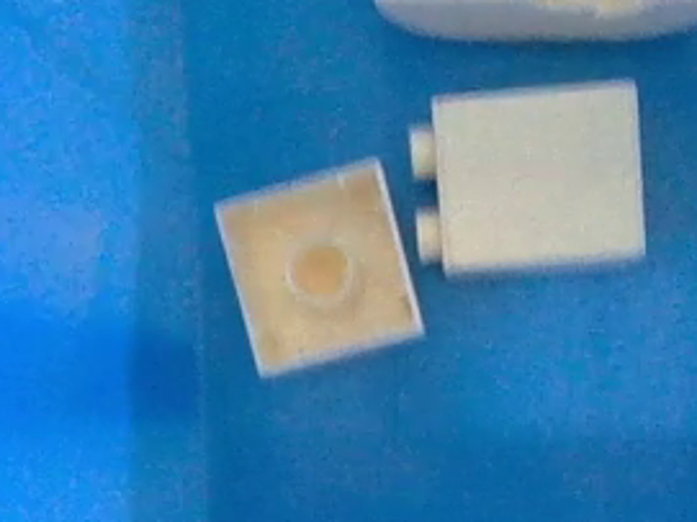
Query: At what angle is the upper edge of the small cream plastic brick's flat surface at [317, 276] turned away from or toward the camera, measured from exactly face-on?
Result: 7° away from the camera
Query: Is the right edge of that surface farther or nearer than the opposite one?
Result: nearer
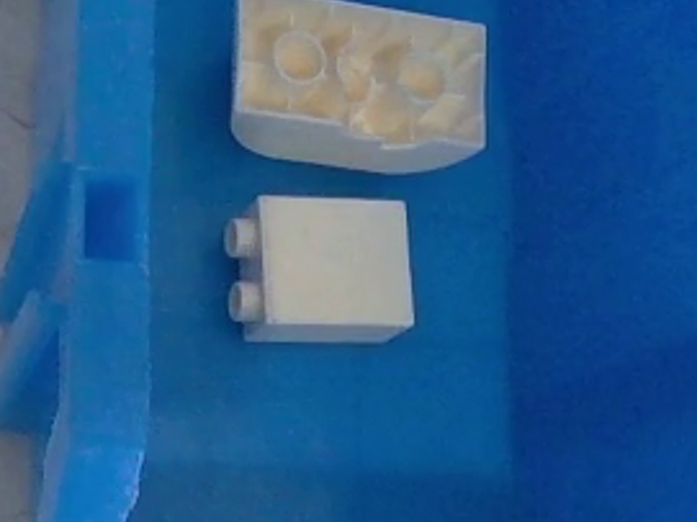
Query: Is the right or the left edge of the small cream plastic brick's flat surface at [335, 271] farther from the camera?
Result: the right edge
